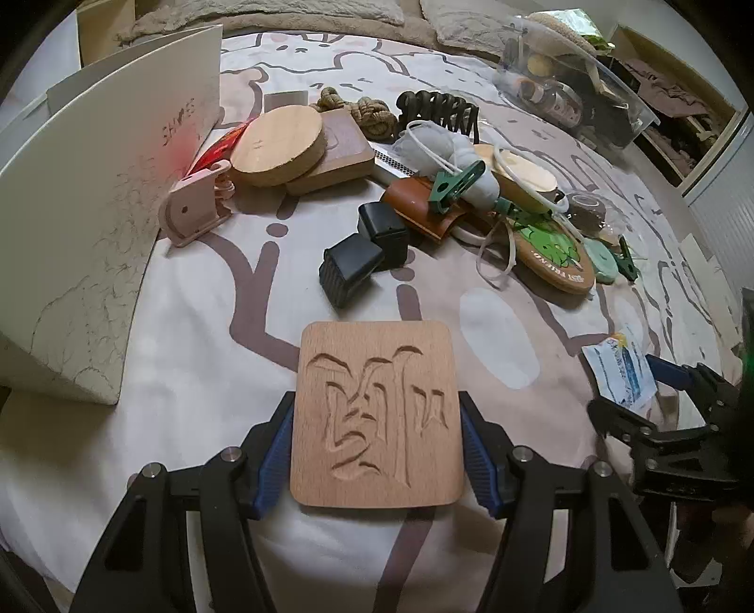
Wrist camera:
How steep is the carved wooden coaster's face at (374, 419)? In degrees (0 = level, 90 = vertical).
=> 10°
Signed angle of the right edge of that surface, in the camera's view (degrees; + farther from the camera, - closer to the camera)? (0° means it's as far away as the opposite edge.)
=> 0
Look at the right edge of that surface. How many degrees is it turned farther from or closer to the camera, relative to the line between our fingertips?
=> 1° closer
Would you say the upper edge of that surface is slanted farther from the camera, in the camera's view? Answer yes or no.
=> Yes
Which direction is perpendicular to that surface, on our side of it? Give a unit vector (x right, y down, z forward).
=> x=0.01, y=-0.52, z=-0.86
